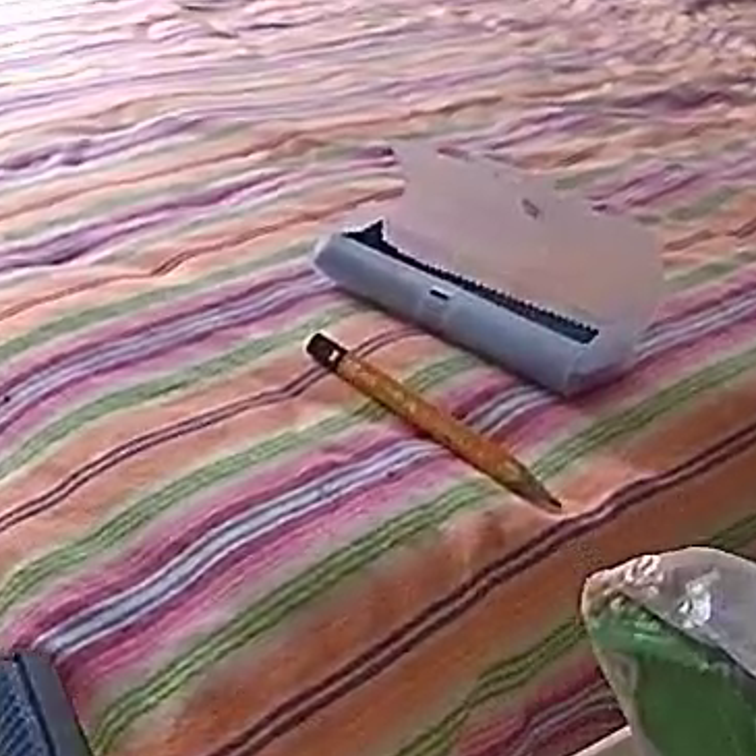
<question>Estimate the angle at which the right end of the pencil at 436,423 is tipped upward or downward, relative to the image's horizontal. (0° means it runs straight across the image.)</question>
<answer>33° down</answer>
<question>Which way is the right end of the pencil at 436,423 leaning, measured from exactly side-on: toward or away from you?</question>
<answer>toward</answer>
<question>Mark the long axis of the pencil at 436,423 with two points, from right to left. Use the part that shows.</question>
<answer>563,508 and 306,341</answer>
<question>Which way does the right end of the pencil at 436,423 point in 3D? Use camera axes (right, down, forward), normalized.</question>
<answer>(0.67, 0.40, -0.63)</answer>
